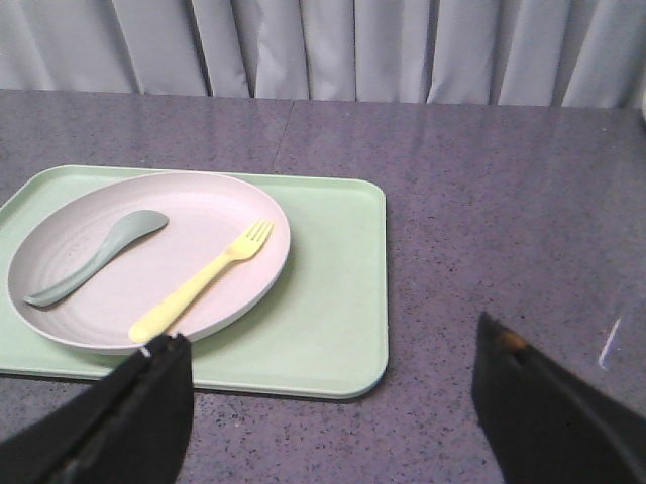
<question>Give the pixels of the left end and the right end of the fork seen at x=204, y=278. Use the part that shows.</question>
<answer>x=131, y=340 and x=270, y=221</answer>
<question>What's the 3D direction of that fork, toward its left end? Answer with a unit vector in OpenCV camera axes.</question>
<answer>[-0.53, 0.54, -0.65]</answer>
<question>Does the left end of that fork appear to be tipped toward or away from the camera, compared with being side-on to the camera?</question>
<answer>toward the camera</answer>
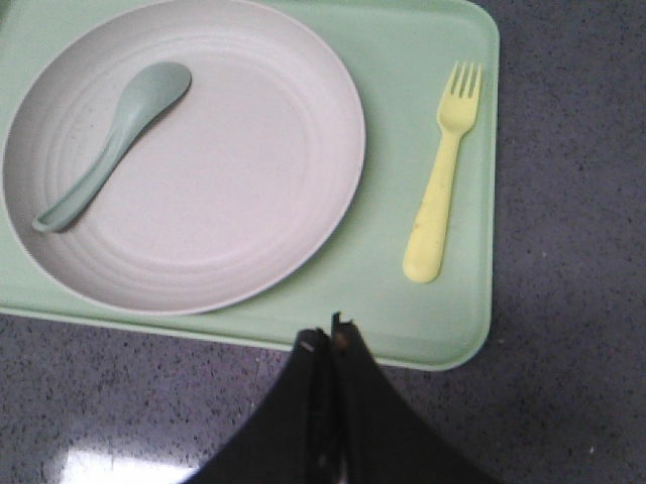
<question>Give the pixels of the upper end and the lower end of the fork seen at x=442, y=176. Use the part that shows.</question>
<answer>x=469, y=62 and x=417, y=282</answer>
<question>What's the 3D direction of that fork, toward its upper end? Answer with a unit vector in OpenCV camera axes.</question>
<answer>[0.29, -0.90, 0.34]</answer>
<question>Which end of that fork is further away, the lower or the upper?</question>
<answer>the upper end</answer>
